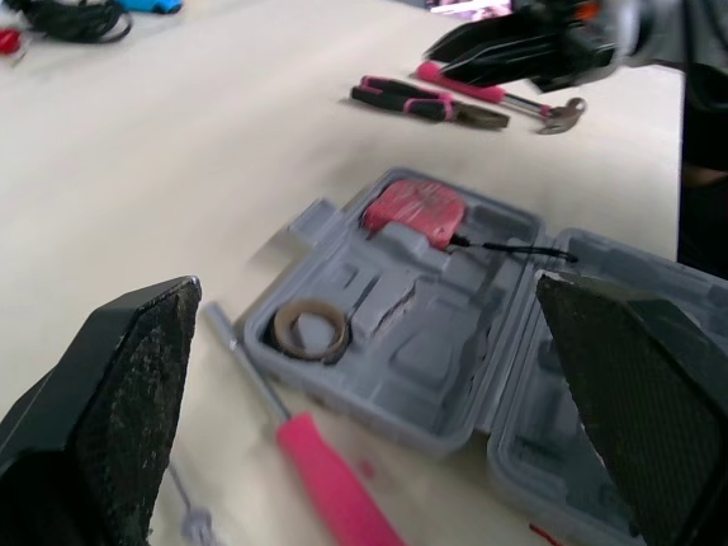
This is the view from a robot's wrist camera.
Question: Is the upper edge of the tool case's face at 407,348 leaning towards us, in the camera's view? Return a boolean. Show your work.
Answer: Normal (right, down, forward): [0.21, -0.72, -0.66]
Result: False

